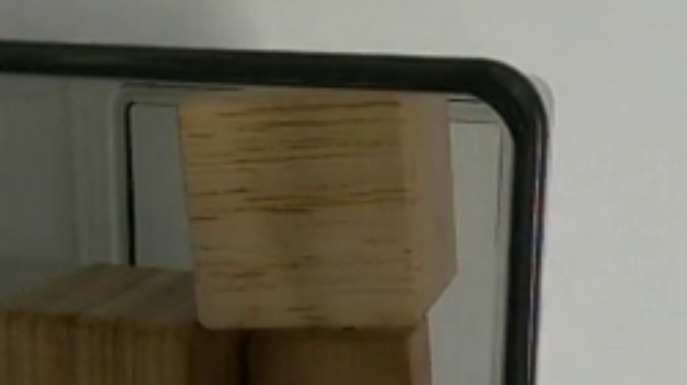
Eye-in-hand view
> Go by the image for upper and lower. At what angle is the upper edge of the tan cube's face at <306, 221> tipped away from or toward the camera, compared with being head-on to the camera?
toward the camera by 7 deg
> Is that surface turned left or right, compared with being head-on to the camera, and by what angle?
left by 16 deg
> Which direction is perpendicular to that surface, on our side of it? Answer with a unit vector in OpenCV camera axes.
x=-0.25, y=0.08, z=-0.97
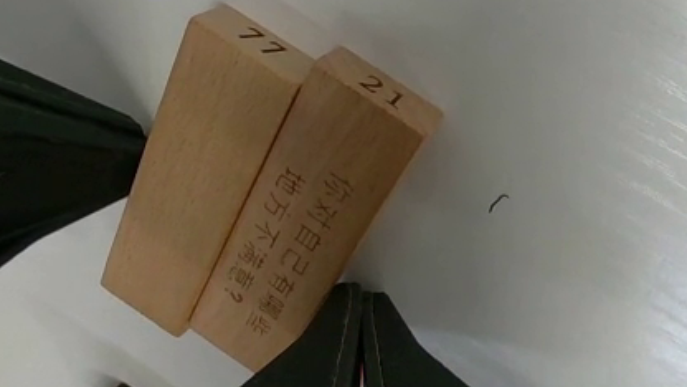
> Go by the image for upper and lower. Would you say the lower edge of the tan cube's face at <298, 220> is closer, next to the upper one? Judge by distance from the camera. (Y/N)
N
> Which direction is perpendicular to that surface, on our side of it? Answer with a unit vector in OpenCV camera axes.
x=-0.34, y=0.39, z=-0.85
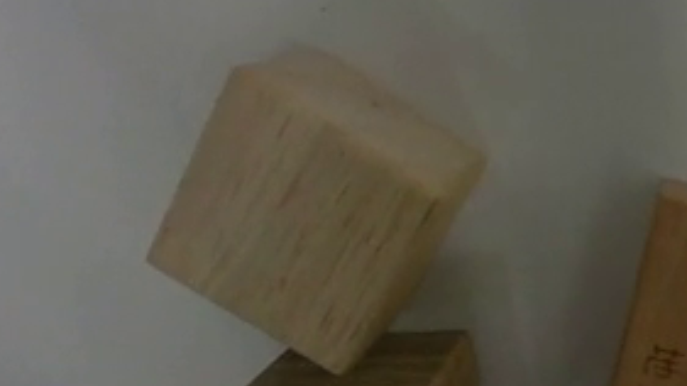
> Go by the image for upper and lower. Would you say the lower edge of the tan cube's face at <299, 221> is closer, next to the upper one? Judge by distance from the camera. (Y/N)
N
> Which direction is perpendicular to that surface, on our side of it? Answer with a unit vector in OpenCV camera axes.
x=-0.30, y=0.16, z=-0.94
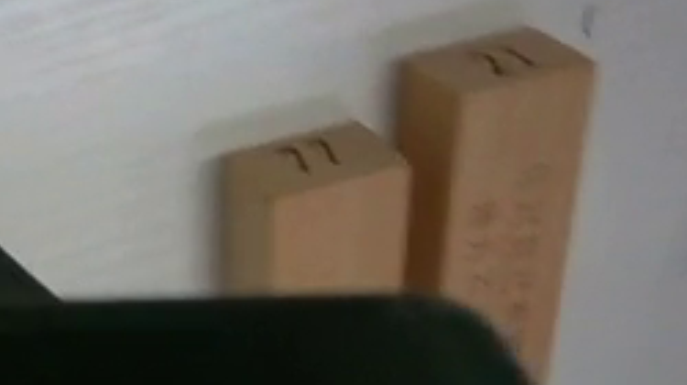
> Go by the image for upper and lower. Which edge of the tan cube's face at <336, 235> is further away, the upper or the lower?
the lower edge
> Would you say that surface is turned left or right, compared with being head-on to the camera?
right
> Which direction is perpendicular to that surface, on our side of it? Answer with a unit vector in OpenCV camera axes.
x=0.52, y=0.50, z=-0.69
